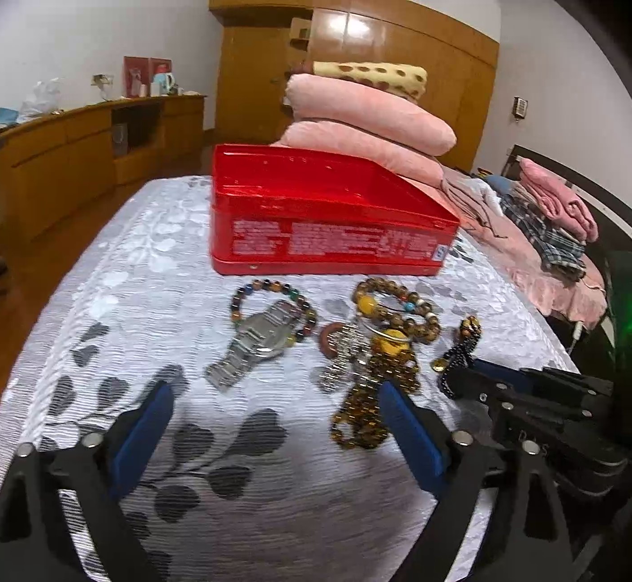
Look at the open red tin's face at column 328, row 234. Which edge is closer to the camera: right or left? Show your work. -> Normal (right, down, forward): x=0.29, y=0.63, z=-0.72
Result: Left.
